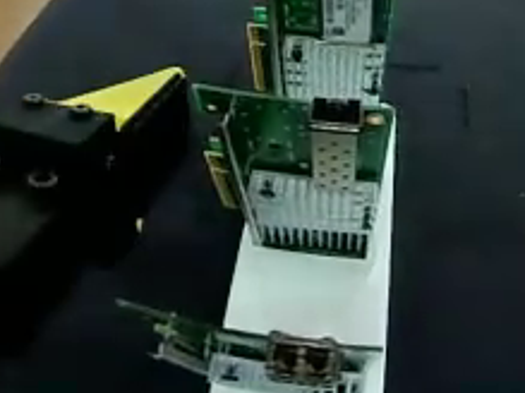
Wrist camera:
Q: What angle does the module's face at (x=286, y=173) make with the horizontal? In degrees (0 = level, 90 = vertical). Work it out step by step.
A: Normal (right, down, forward): x=-0.21, y=0.85, z=-0.48
Up: x=-0.09, y=-0.43, z=-0.90
Result: 85 degrees
